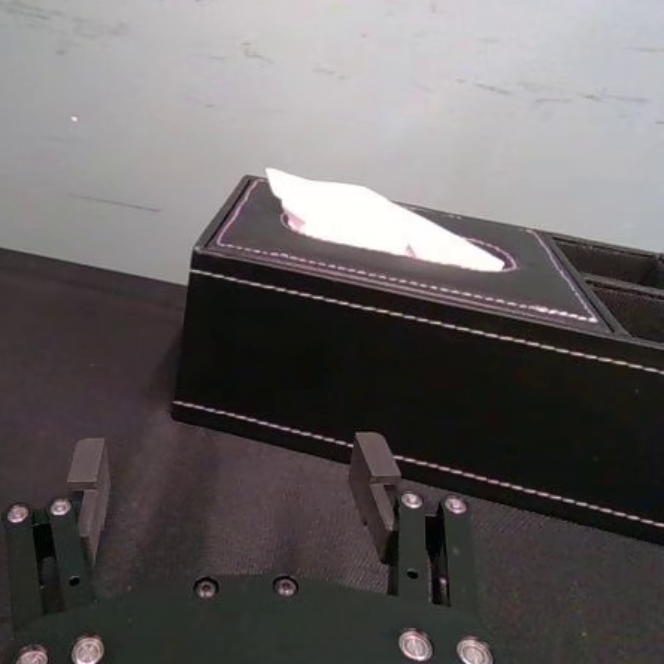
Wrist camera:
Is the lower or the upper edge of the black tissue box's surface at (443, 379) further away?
Lower.
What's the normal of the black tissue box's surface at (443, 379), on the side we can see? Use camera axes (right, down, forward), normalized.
x=-0.07, y=0.50, z=-0.86
